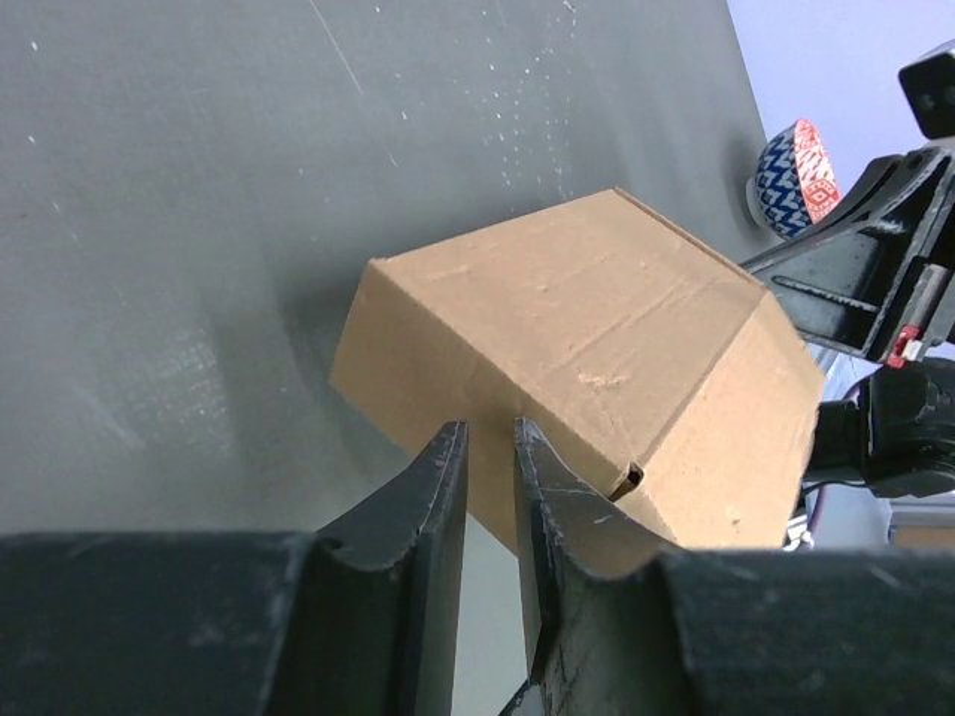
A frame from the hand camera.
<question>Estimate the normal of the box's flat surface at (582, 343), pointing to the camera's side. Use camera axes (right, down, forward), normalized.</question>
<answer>[0.38, -0.69, -0.62]</answer>
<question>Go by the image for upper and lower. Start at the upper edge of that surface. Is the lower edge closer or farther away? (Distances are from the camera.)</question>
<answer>closer</answer>
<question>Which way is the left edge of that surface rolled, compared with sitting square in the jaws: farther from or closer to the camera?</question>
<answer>closer</answer>
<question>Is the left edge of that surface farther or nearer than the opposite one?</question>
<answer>nearer</answer>
